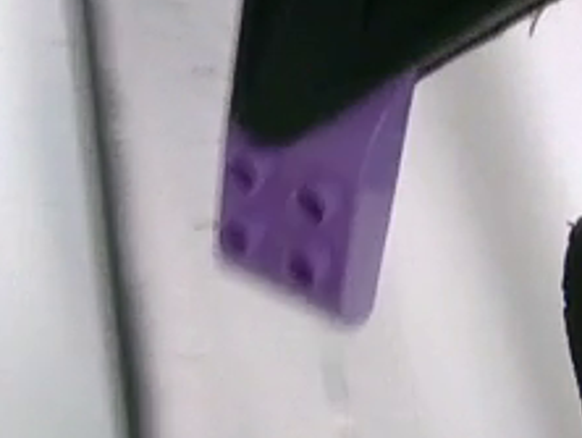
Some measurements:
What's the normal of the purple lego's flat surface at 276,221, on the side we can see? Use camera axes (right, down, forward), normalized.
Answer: [-0.44, 0.37, -0.82]
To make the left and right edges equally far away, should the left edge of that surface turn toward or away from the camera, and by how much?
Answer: Turn it toward the camera by 29 deg
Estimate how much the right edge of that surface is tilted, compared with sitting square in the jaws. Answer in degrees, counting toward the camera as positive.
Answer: 25
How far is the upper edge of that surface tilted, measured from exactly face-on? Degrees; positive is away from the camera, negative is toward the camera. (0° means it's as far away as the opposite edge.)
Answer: -24
